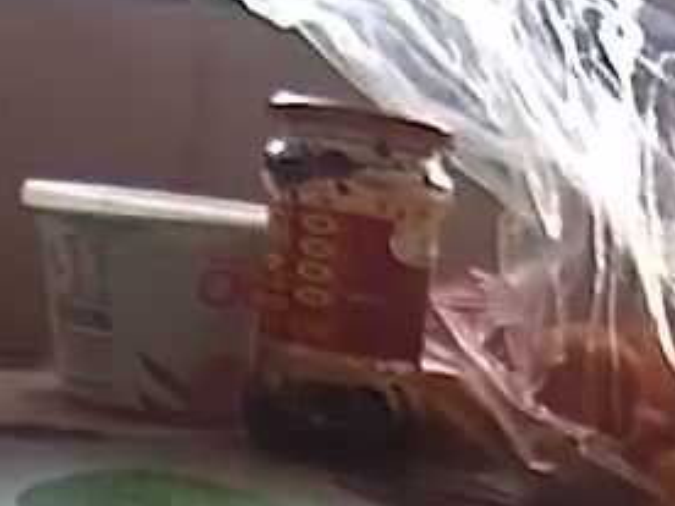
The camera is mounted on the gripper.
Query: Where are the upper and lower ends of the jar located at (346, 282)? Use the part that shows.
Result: (352, 101) and (335, 464)
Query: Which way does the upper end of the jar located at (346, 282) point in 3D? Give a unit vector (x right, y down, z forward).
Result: [0.08, -0.99, -0.06]
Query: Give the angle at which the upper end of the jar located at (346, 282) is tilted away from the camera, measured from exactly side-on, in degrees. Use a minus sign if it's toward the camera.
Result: -5
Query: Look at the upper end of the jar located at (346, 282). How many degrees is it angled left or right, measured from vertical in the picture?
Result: right by 3 degrees
